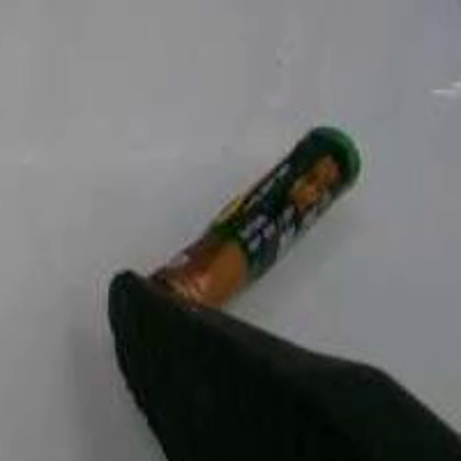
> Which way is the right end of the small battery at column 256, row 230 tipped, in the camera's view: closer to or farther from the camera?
farther
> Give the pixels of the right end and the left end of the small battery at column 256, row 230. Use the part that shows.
column 352, row 140 and column 172, row 311
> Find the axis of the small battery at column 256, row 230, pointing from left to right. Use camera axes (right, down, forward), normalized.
(0.54, -0.45, 0.71)
